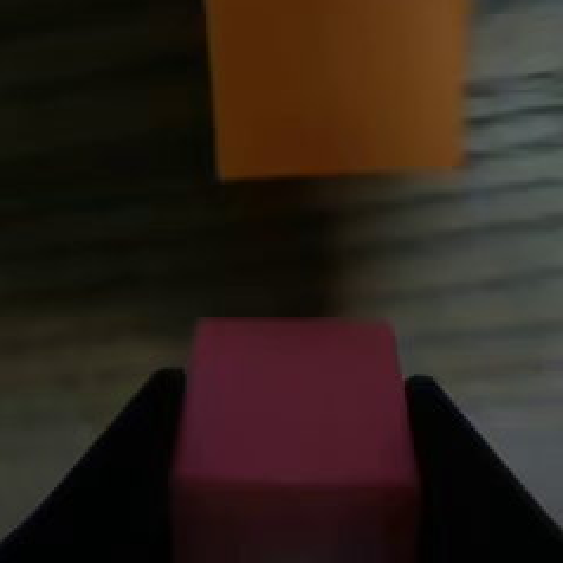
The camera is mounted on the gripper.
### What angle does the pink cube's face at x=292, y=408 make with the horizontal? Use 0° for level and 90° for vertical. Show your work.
Normal (right, down, forward): (0.02, -0.80, -0.61)
Up: (0.01, 0.55, -0.84)
Result: 86 deg.

